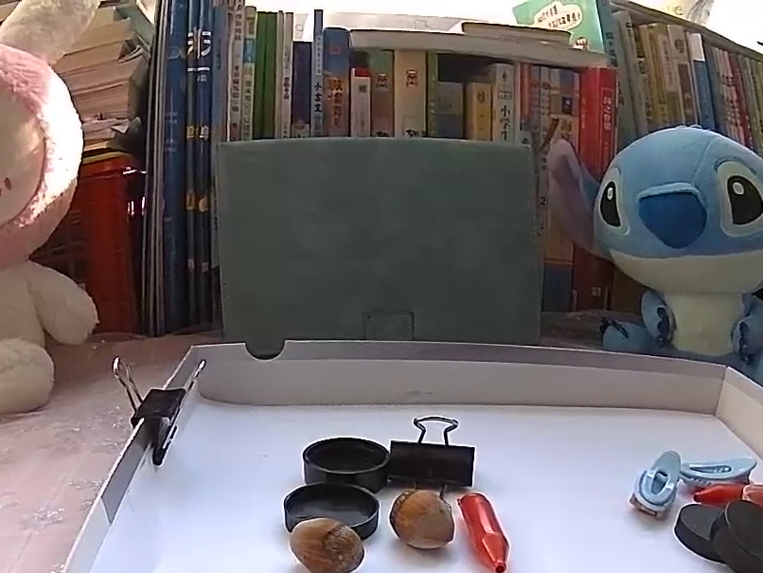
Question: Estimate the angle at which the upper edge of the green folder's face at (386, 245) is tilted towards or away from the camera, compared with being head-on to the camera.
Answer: 7 degrees away.

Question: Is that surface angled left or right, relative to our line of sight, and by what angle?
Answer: 10 degrees right.

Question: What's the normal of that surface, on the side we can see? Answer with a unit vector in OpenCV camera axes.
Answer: x=0.16, y=-0.07, z=-0.98

